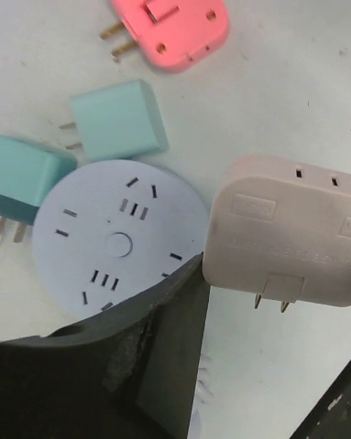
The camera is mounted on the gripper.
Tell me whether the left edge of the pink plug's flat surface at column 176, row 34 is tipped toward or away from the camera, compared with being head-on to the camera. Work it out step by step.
Normal (right, down, forward): (-0.26, 0.12, -0.96)
Result: away
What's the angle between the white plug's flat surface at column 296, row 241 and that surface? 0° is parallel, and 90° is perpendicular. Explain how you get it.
Normal (right, down, forward): (-0.23, 0.57, -0.79)
Other normal: (-0.26, 0.12, -0.96)
Result: 28 degrees
